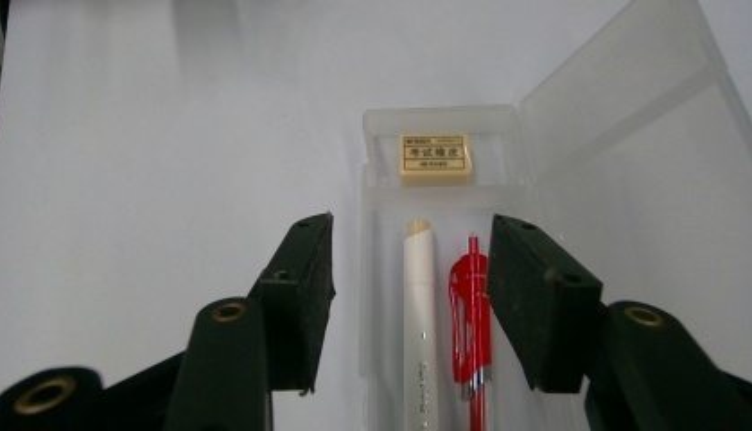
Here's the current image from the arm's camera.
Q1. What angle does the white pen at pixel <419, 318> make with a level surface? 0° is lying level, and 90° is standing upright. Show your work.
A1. Ends: lower <420, 430>; upper <417, 219>
Axis, upper to lower (right, down, forward): (-0.02, 0.94, -0.33)
Up: (-0.05, -0.40, -0.92)
Result: 4°

